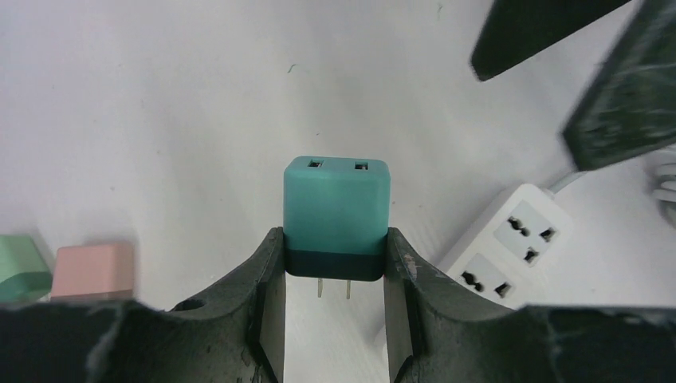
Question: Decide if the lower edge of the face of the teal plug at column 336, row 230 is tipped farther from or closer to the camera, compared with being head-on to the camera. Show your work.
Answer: Normal (right, down, forward): x=-0.07, y=0.34, z=-0.94
Result: Farther from the camera

